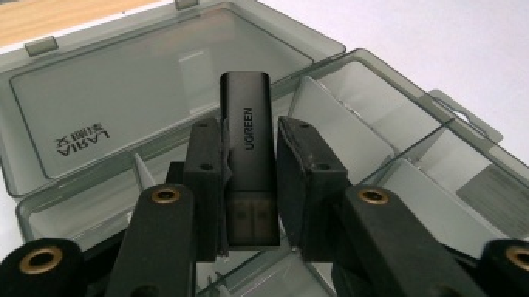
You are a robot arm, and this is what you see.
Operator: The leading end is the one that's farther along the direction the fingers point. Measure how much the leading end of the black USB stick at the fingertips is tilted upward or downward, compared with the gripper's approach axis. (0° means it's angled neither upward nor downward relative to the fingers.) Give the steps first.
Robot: Ends: upper 248,72; lower 253,248
Axis, lower to upper (right, down, forward): x=-0.04, y=-0.95, z=0.31
Fingers: x=-0.10, y=-0.31, z=0.95
Result: 54° up.
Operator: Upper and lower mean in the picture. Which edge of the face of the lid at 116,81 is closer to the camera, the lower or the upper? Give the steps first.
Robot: Normal (right, down, forward): x=0.16, y=-0.61, z=-0.78
Result: Lower.
